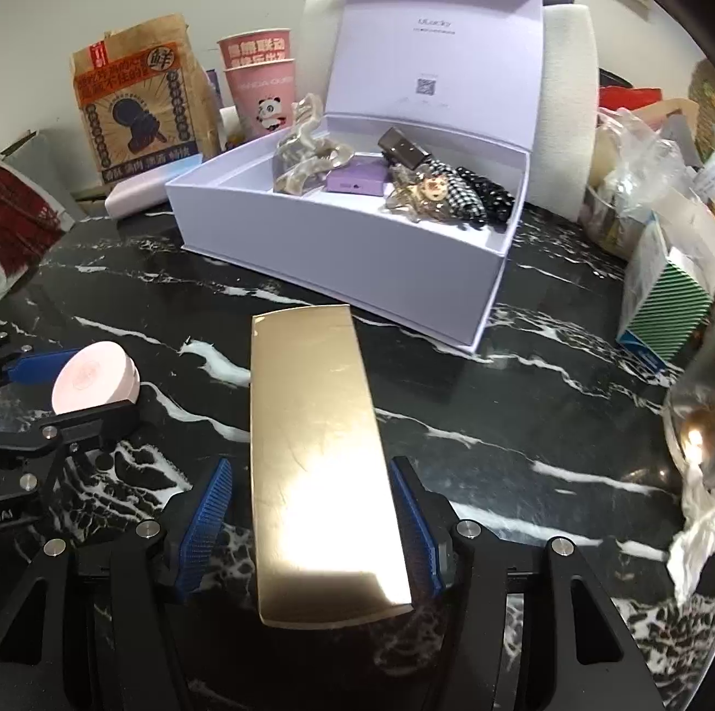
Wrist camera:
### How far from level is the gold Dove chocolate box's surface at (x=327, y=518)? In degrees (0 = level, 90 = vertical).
3 degrees

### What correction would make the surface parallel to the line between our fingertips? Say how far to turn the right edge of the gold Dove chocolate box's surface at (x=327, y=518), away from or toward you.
turn it 5 degrees away from me

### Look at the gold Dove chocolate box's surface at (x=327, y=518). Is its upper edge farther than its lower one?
yes

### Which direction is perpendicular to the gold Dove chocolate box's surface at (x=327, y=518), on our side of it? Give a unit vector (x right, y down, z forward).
[0.04, -0.59, -0.81]

